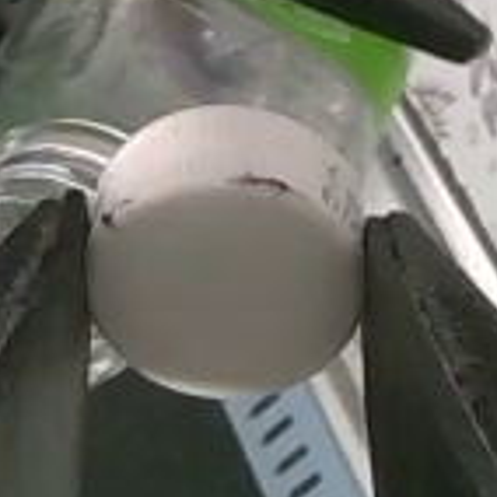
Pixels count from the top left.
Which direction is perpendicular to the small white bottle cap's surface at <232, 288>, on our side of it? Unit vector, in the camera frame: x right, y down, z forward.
x=0.01, y=0.54, z=-0.84
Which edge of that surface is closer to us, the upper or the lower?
Upper.
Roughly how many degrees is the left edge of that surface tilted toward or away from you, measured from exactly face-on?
0°.
